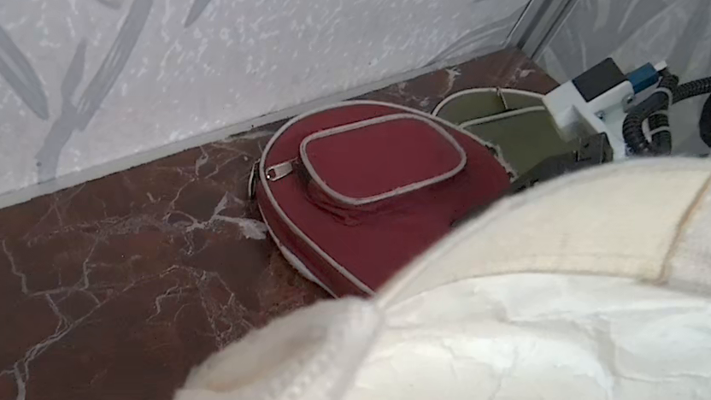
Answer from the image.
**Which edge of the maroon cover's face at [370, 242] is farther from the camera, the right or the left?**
Right.

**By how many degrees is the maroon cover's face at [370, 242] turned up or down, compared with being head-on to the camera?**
Up by 40°.

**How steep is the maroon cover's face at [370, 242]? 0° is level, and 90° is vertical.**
5°.

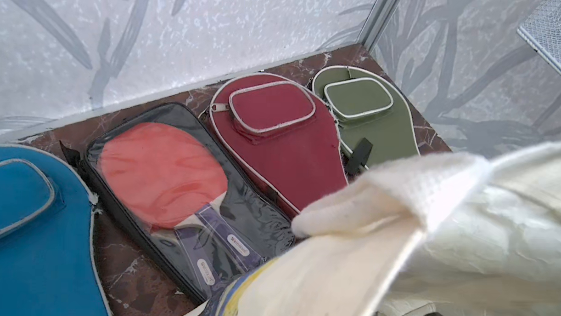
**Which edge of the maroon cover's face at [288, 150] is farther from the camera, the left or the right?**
Right.

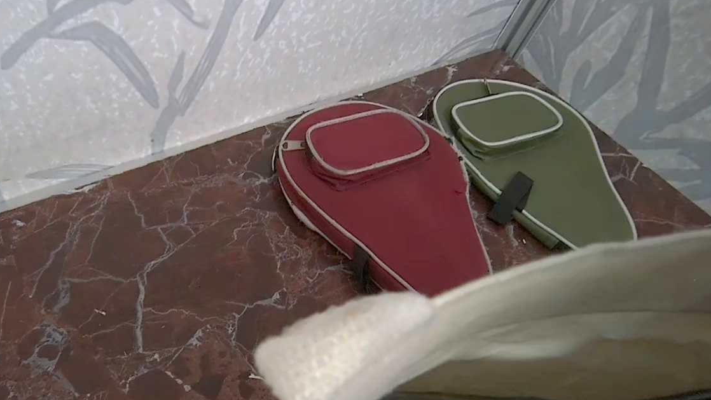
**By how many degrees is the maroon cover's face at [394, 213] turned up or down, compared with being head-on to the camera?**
Up by 37°.

